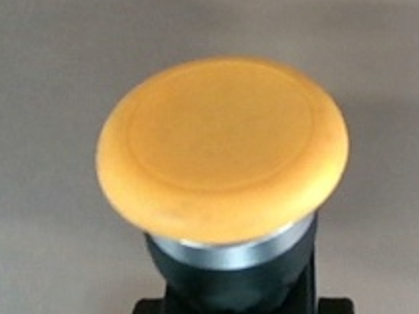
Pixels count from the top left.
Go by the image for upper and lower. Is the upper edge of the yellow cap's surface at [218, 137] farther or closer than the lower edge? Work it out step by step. Normal (right, down, forward): (-0.06, -0.67, -0.74)
Result: Farther.
